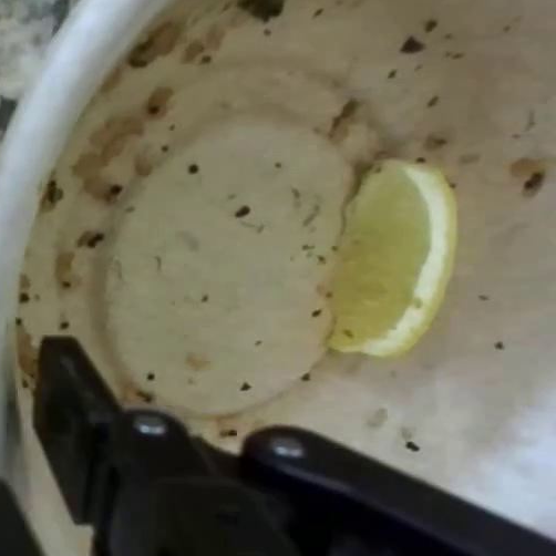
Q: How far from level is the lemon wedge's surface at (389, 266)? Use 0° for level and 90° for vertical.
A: 68°
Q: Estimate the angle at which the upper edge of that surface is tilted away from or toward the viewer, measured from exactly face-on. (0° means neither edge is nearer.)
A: 6° toward
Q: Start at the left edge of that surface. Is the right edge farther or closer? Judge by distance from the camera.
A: closer
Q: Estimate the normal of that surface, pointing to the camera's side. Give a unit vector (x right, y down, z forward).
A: (-0.44, 0.11, -0.89)
